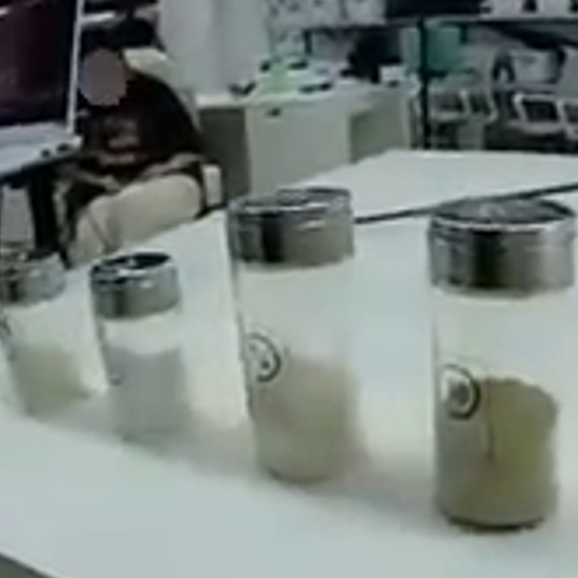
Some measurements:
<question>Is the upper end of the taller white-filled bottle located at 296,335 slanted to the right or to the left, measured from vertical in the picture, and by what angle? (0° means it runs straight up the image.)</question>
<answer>left by 4 degrees</answer>
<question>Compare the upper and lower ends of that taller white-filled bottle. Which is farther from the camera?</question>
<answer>lower</answer>
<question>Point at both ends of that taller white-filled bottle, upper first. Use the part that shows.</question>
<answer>286,187 and 307,482</answer>
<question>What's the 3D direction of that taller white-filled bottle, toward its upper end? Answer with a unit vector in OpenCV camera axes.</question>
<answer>x=-0.07, y=-0.96, z=-0.26</answer>
